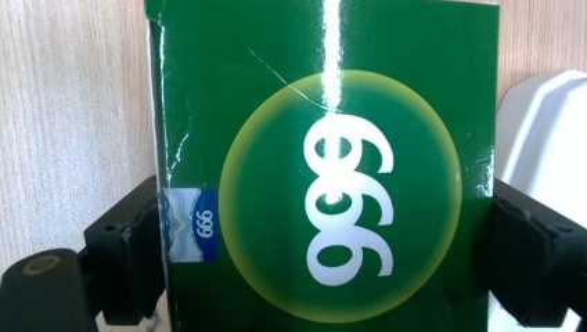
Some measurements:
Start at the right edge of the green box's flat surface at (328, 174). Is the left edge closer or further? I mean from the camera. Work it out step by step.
Normal (right, down, forward): (0.12, 0.10, -0.99)
Result: closer
